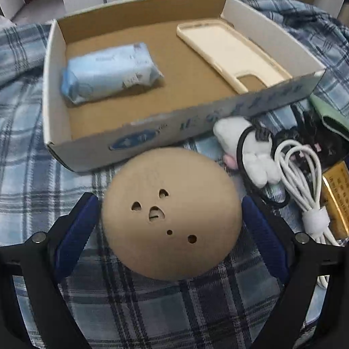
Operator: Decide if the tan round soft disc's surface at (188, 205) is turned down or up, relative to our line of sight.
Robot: Up
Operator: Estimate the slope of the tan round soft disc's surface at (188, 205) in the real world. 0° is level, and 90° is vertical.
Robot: 3°
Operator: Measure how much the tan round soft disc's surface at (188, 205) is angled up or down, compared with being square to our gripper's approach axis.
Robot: Up by 44°
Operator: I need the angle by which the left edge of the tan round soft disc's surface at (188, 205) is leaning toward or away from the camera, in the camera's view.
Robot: Toward by 4°
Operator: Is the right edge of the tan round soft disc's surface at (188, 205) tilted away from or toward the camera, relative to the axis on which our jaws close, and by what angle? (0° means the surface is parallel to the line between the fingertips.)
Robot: Toward by 1°
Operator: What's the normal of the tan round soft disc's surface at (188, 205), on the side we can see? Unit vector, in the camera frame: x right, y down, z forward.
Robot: (0.01, -0.32, -0.95)
